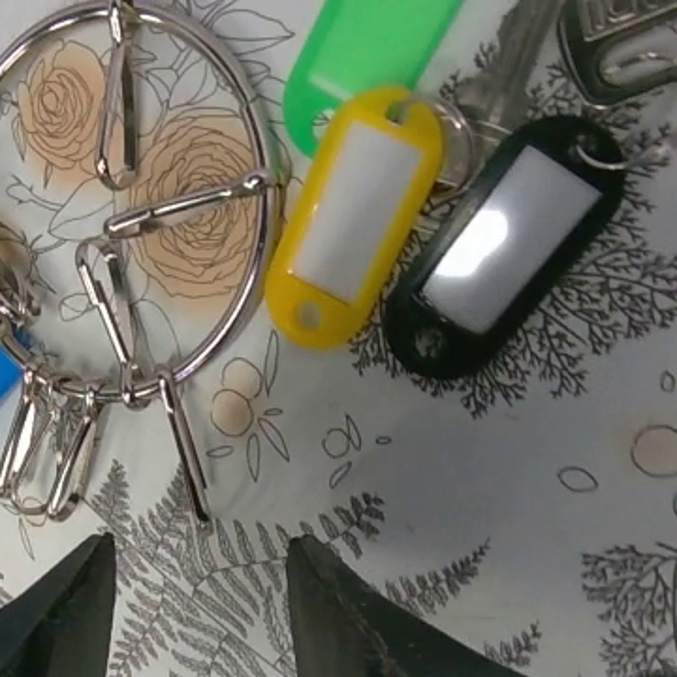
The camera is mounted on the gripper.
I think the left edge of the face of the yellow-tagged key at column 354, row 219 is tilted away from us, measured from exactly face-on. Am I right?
Yes
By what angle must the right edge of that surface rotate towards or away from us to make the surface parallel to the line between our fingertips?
Turn it 31° away from us
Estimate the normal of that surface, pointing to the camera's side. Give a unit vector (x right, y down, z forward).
[-0.36, 0.17, -0.91]
